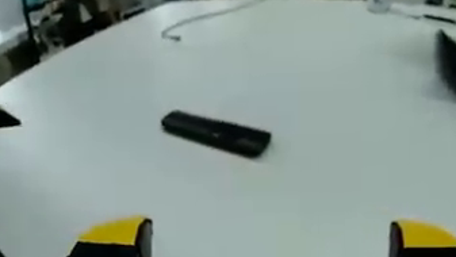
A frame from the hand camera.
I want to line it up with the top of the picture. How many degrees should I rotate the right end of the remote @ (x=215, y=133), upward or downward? Turn it upward by 14°
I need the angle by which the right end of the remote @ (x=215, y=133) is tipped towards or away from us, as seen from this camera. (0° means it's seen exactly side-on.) Towards us by 34°
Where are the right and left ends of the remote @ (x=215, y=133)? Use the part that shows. (x=269, y=146) and (x=161, y=119)
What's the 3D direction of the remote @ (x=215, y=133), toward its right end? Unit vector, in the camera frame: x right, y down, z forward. [0.84, 0.19, -0.51]
